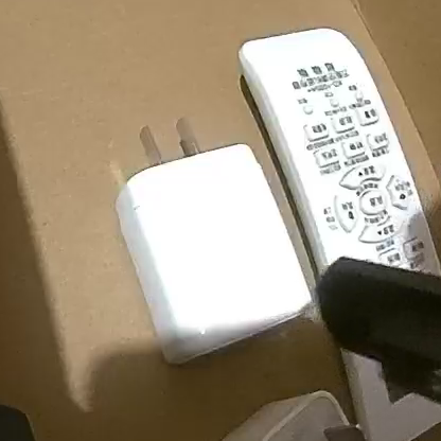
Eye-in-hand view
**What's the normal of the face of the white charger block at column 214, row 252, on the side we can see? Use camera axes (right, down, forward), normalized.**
x=0.35, y=-0.31, z=-0.89

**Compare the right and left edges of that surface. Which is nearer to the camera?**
left

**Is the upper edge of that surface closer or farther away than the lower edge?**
farther away

